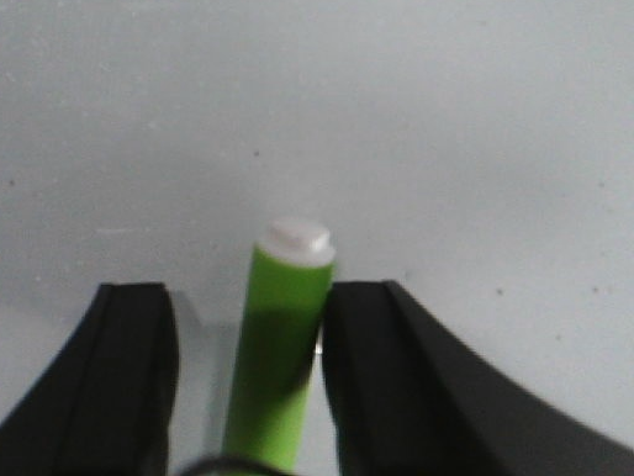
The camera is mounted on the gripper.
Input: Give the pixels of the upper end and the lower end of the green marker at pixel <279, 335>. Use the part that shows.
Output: <296, 218> and <262, 465>
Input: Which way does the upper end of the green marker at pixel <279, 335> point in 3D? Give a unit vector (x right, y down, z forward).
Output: [0.15, -0.93, -0.33]
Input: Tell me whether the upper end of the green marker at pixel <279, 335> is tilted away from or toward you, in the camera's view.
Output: Toward
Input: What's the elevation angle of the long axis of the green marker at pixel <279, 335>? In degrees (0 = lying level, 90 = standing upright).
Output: 2 degrees
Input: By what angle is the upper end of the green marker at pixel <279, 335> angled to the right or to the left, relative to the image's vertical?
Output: 8 degrees right
